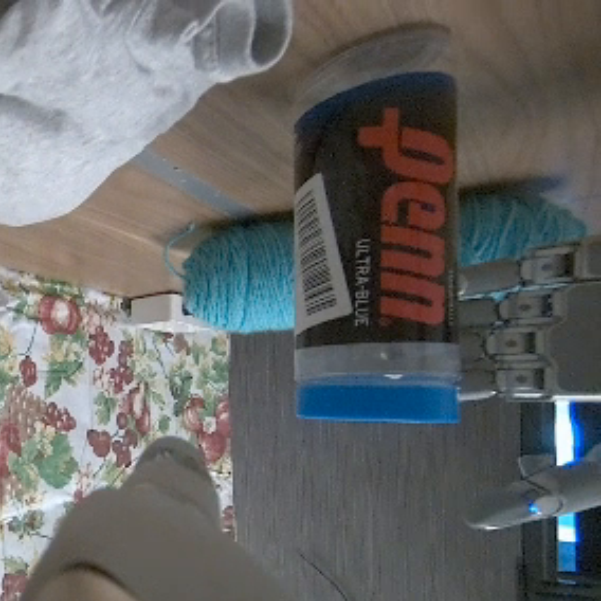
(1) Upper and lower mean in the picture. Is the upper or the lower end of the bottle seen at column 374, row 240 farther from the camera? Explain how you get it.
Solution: Ends: lower column 369, row 420; upper column 379, row 36
Axis, upper to lower (right, down, forward): (0.03, 0.99, -0.16)
Result: Upper.
